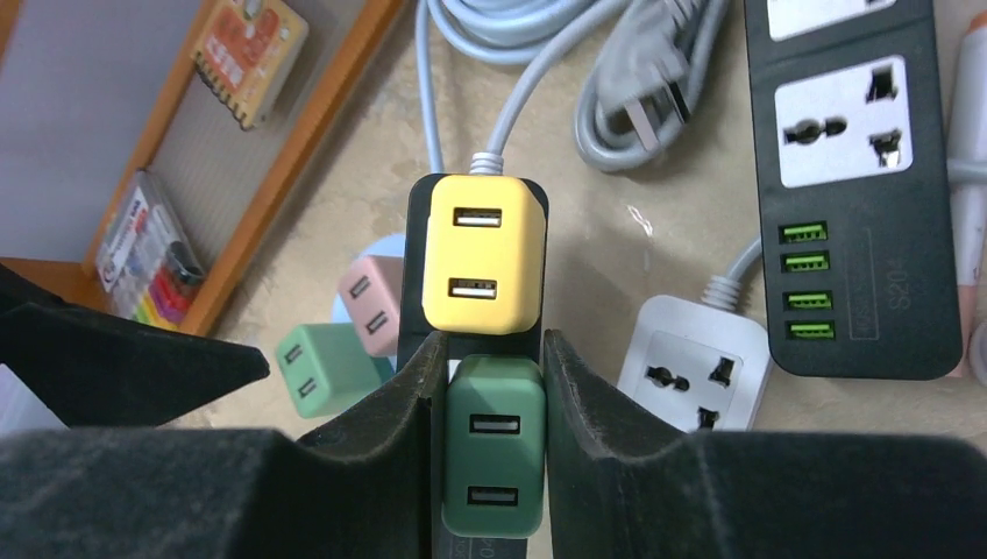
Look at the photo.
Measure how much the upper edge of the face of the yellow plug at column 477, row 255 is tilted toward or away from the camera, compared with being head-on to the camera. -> 4 degrees away
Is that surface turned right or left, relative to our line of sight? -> left
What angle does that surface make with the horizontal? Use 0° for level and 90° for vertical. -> 26 degrees
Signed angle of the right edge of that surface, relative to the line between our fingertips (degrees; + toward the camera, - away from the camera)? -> 5
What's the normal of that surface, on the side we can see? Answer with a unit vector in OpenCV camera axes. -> x=-0.11, y=-0.02, z=-0.99
